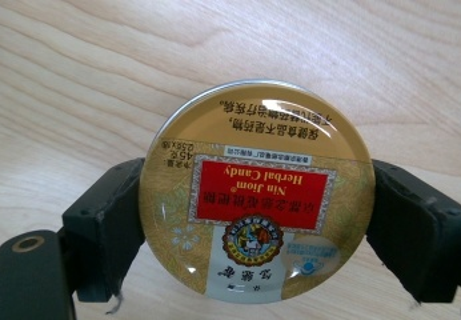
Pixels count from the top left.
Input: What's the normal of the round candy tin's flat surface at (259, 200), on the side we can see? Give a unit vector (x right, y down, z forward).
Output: (0.02, 0.25, -0.97)
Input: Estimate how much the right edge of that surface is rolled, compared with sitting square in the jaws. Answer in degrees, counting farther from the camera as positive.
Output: 1
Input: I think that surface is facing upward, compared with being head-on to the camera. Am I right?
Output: No
